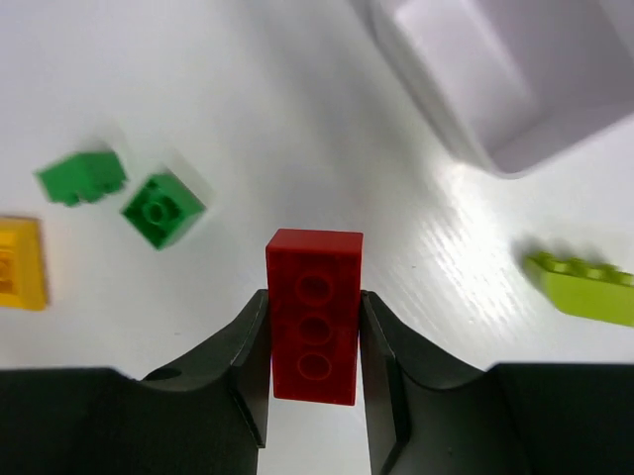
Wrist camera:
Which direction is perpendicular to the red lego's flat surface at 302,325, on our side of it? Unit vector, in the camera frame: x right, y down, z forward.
[-0.16, 0.35, -0.92]
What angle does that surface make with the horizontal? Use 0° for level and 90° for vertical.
8 deg
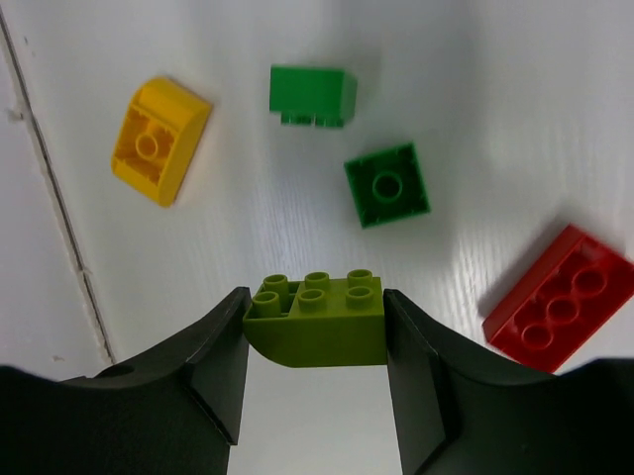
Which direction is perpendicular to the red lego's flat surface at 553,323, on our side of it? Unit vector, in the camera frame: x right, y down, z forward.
[-0.29, 0.22, -0.93]
